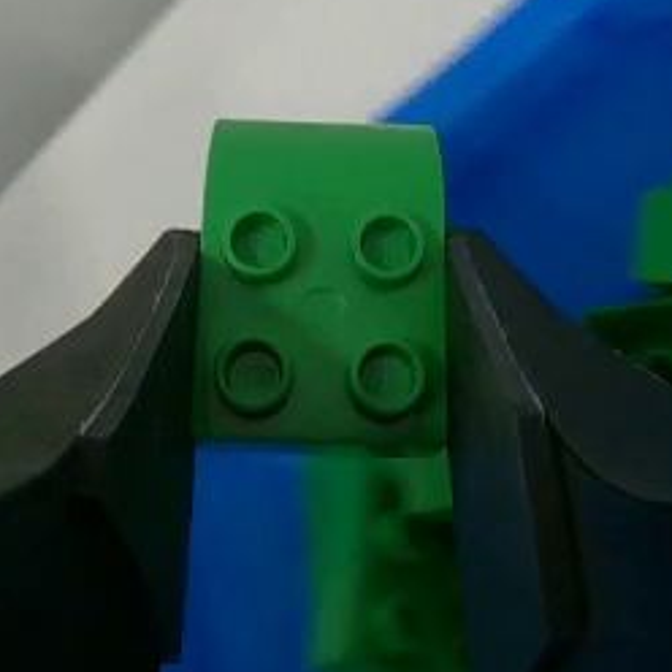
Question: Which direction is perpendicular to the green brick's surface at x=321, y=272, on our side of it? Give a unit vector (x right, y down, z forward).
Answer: (0.05, -0.33, -0.94)

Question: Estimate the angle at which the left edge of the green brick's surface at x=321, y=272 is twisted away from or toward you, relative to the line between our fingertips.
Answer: toward me by 3°

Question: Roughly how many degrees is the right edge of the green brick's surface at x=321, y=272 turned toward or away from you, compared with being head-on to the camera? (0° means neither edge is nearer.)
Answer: away from me by 2°

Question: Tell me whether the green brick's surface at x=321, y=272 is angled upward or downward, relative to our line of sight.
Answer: upward

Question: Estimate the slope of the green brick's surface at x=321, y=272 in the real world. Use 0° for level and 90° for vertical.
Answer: 41°

